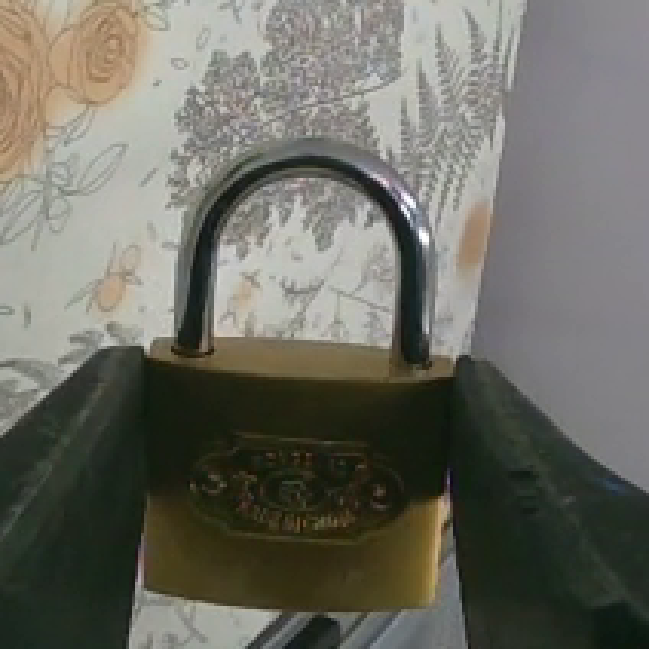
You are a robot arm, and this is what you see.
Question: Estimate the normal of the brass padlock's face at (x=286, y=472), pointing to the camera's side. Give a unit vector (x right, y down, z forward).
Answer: x=-0.03, y=0.31, z=-0.95

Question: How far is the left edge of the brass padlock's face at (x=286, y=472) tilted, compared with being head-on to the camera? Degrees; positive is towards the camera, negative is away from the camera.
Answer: -4

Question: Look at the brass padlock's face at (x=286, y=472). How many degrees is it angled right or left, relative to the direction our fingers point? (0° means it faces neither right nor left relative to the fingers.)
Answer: left by 3°

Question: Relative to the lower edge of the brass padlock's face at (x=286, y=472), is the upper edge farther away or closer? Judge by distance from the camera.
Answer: closer

